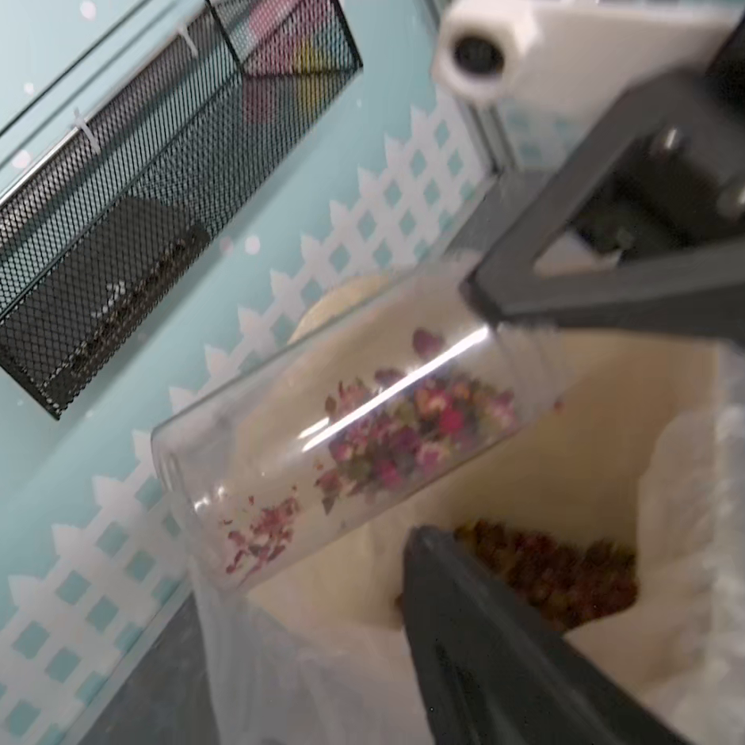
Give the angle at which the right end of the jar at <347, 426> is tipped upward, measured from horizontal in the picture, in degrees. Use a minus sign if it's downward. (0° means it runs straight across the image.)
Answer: 32
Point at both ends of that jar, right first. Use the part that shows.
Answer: <534, 308> and <180, 531>
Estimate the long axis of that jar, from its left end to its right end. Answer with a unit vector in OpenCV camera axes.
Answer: [0.82, -0.55, 0.15]
